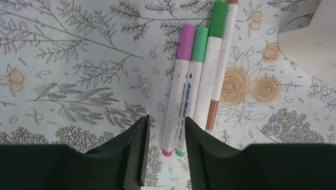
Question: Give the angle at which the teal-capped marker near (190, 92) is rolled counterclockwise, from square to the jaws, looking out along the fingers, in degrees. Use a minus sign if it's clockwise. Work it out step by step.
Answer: Ends: upper (204, 26); lower (176, 155)
Axis, lower to upper (right, down, forward): (0.19, -0.97, -0.17)
Fingers: (0.00, -0.76, 0.65)
Result: -14

